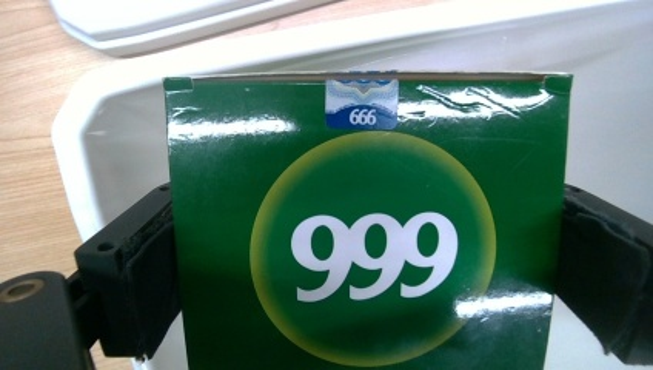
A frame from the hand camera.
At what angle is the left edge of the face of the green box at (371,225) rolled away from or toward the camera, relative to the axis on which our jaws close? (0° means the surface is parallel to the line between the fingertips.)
3° toward
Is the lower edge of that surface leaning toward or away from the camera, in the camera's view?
Away
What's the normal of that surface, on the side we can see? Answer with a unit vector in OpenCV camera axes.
(0.06, 0.15, -0.99)
